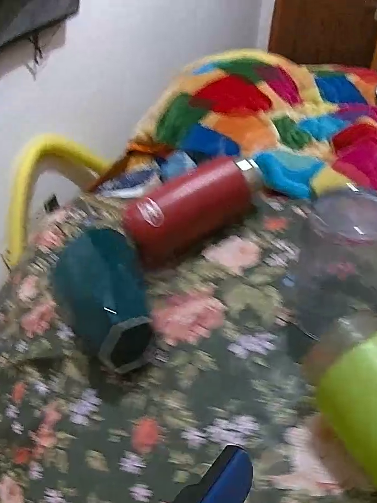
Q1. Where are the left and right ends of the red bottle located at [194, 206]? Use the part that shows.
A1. [132, 246] and [261, 173]

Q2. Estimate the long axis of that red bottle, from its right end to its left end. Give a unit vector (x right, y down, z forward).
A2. x=-0.83, y=0.50, z=-0.24

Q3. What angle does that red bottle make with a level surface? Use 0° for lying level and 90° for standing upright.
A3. 0 deg.

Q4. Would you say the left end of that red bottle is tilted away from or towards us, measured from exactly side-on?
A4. Towards.

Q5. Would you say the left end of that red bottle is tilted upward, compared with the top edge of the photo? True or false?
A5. False.

